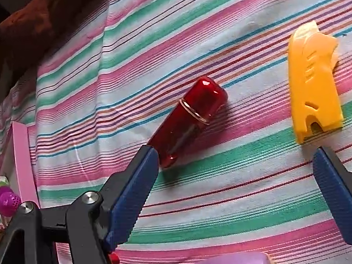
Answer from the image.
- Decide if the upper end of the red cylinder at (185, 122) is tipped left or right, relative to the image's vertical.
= right
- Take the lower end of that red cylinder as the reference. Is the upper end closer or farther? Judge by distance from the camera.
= closer
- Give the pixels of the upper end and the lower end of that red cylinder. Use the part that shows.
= (217, 83) and (153, 161)
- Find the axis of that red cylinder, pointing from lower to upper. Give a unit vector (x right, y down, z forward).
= (0.60, -0.74, -0.31)
